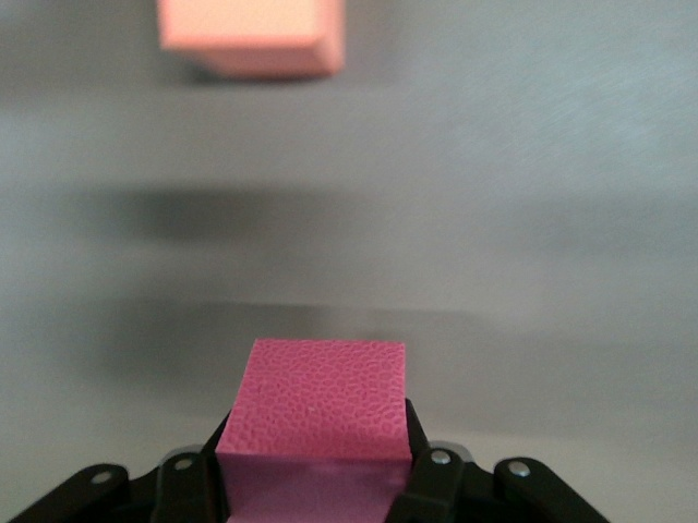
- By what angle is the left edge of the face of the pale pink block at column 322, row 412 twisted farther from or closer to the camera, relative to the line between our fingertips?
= 0 deg
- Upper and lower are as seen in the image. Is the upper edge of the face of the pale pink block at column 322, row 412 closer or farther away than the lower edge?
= farther away
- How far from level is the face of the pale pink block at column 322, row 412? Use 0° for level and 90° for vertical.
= 79 deg
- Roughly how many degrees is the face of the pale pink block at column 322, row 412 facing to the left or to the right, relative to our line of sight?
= left by 3 deg
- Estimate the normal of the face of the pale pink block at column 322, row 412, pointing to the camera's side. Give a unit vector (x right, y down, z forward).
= (0.00, -0.90, -0.43)
